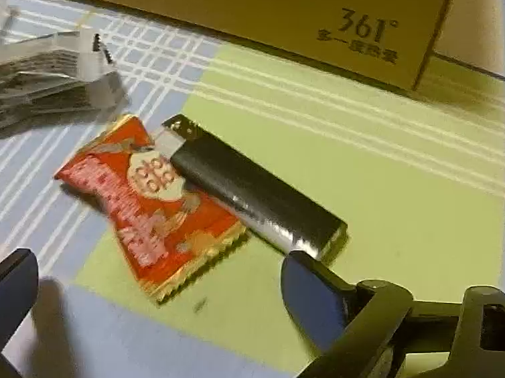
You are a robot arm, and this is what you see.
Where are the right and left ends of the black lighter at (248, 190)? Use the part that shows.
(337, 253) and (160, 127)
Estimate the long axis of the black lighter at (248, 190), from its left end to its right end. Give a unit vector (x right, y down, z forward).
x=0.78, y=0.55, z=-0.29
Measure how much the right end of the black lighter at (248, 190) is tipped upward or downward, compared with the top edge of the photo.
35° down
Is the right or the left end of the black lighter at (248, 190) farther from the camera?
left
